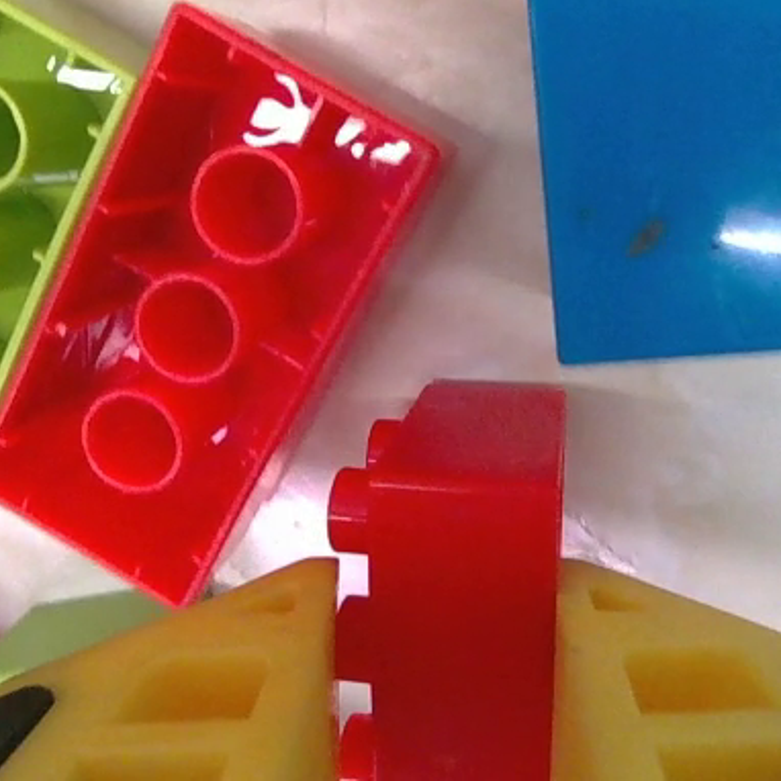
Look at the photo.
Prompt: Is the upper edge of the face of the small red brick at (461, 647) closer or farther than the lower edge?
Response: Closer.

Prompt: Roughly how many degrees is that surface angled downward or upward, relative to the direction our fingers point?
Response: 14 deg up.

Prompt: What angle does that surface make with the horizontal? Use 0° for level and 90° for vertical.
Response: 1 deg.

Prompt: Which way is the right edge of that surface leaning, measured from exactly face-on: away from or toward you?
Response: Toward.

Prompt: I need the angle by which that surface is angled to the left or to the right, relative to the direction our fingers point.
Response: 9 deg left.

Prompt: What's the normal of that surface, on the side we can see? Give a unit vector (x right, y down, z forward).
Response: [-0.21, 0.31, -0.93]

